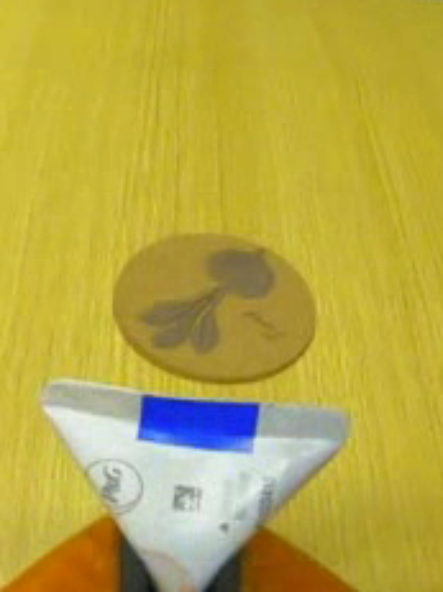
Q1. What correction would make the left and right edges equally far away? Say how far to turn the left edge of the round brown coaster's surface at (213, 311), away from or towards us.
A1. Turn it away from us by 12°.

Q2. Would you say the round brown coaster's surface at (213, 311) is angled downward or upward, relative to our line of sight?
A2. Up.

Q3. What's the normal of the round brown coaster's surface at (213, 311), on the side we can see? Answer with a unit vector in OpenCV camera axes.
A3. [0.17, -0.64, -0.75]

